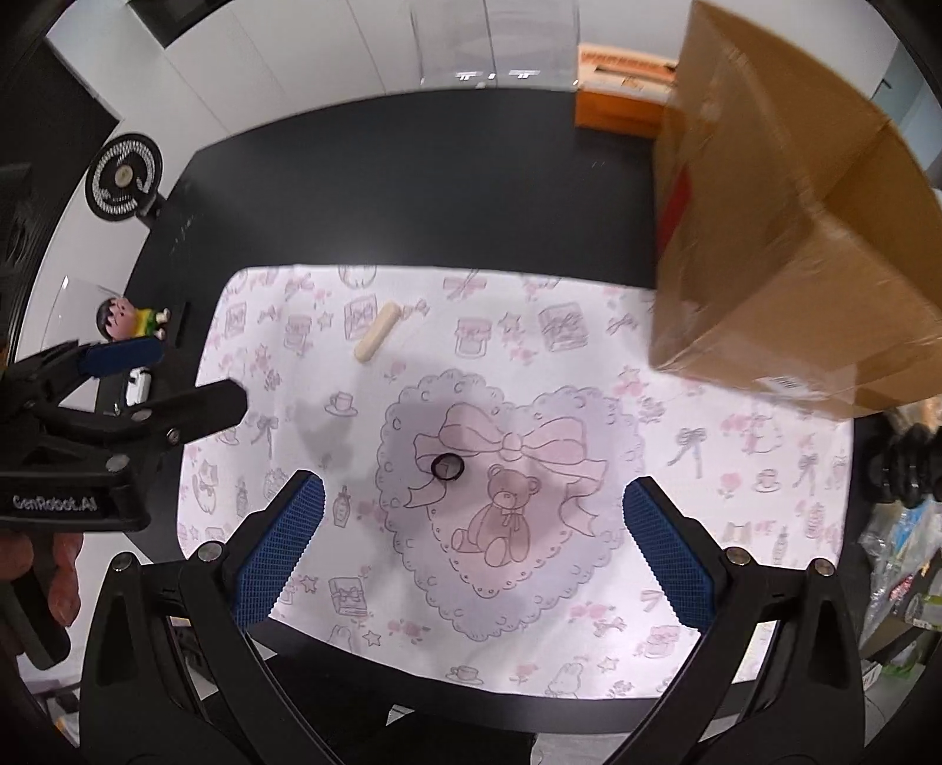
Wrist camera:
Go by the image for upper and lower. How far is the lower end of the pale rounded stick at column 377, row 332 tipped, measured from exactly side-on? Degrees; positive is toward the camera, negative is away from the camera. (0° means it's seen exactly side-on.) 4
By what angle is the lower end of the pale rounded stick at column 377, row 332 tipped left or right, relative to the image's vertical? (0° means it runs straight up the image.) Left by 34°
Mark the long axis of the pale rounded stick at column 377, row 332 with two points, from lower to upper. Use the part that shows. column 358, row 361 and column 397, row 303
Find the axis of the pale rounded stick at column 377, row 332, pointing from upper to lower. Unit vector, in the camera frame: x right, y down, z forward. x=-0.53, y=0.84, z=-0.10
